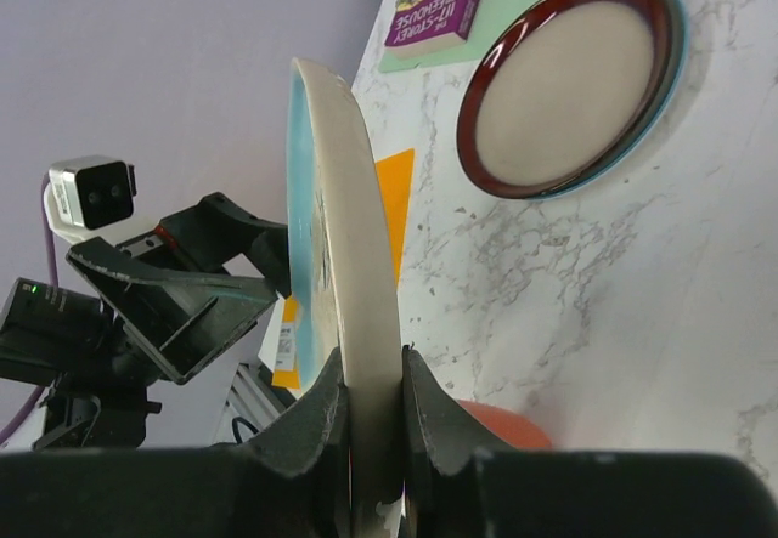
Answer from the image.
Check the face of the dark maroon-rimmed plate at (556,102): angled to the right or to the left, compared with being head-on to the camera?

to the left

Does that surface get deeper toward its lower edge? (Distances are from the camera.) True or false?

false

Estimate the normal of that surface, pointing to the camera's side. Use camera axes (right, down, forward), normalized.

x=-0.75, y=-0.27, z=-0.61

